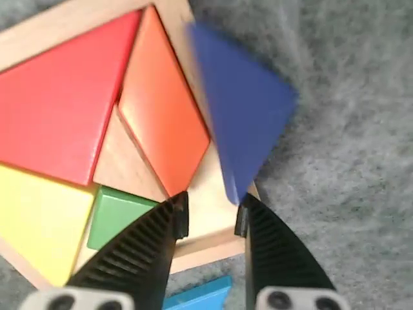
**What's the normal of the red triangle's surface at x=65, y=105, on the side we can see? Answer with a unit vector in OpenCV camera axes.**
[0.03, 0.50, -0.87]

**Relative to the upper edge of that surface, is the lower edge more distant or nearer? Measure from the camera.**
more distant

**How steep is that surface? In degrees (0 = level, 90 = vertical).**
2 degrees

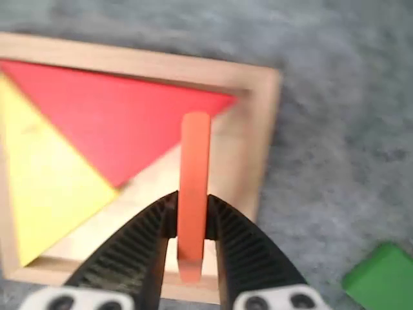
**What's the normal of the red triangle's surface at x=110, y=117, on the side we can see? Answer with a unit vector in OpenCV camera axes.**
[0.03, 0.33, -0.95]

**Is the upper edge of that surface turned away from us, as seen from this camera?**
no

